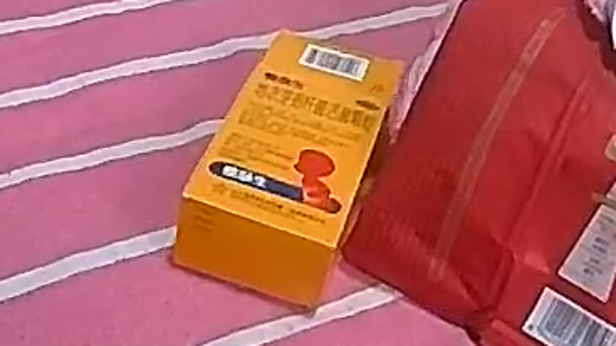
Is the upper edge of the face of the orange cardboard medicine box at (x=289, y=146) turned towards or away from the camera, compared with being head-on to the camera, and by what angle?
49° away.
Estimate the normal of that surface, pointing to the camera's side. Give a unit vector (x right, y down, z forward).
x=0.16, y=-0.73, z=-0.67
